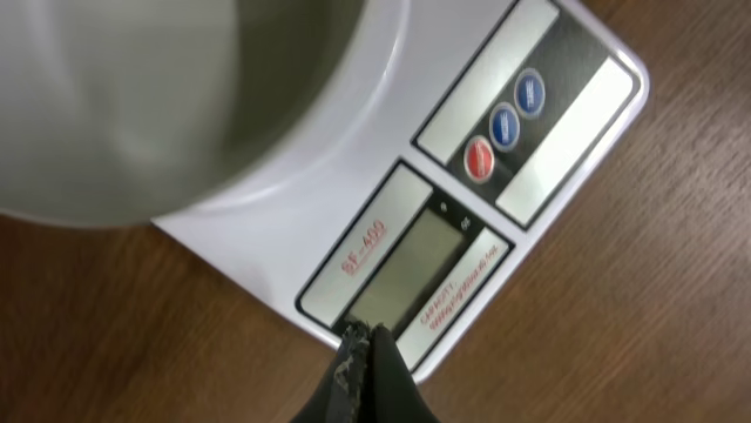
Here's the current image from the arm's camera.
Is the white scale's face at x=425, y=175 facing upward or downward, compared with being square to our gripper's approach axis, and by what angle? 16° upward
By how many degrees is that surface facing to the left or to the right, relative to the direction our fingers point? 4° to the right
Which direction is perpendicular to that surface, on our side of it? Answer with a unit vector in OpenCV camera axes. x=0.06, y=0.18, z=-0.98
